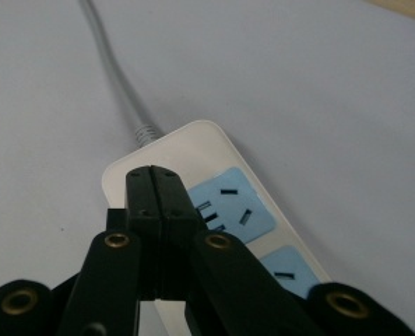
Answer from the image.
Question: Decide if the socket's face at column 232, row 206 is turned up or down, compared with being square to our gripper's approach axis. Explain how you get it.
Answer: Normal (right, down, forward): x=0.04, y=-0.37, z=-0.93
Fingers: x=-0.27, y=-0.31, z=0.91
Result: Up.

